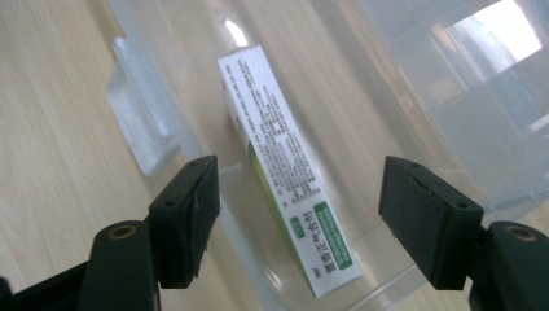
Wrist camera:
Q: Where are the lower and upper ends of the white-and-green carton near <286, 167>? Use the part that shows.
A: <341, 288> and <233, 51>
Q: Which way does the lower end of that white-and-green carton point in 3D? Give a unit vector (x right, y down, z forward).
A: x=0.41, y=0.90, z=-0.13
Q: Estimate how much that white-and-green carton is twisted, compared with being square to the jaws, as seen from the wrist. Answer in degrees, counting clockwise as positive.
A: -27
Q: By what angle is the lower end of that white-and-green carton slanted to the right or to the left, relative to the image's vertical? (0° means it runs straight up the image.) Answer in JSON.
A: {"direction": "right", "degrees": 25}
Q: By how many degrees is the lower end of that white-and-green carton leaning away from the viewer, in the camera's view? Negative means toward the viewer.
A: -5
